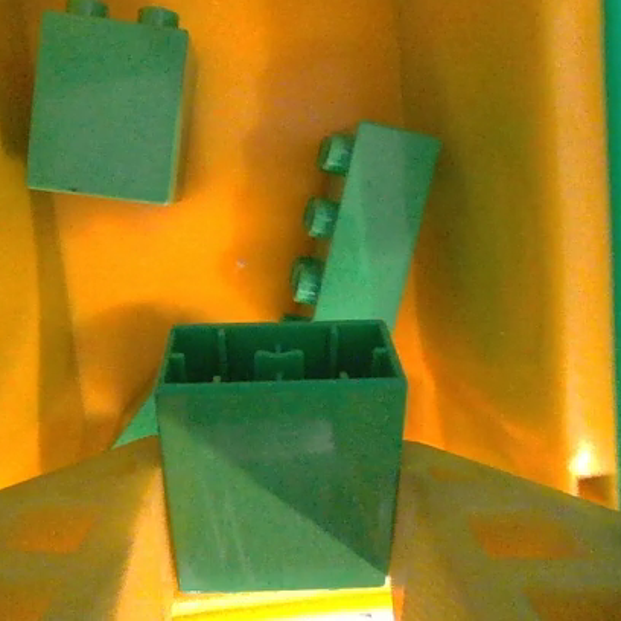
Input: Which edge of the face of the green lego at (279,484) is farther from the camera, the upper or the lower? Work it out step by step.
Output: Normal (right, down, forward): (0.06, 0.42, -0.90)
Result: Lower
